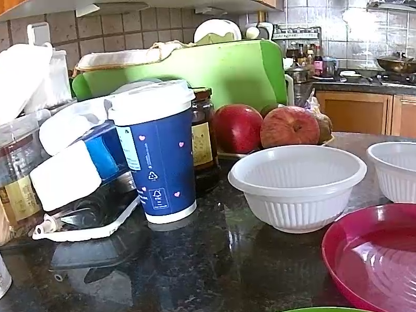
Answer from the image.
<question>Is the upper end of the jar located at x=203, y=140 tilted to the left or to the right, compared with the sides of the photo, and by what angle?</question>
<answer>3 degrees to the left</answer>
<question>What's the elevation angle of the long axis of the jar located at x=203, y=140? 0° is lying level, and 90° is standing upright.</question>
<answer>84 degrees</answer>
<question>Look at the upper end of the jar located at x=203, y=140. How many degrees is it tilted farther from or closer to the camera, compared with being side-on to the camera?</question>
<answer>10 degrees closer to the camera</answer>
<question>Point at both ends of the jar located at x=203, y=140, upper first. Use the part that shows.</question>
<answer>x=201, y=88 and x=207, y=192</answer>
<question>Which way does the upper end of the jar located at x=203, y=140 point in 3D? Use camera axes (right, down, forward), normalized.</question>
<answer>x=-0.08, y=-0.98, z=-0.21</answer>
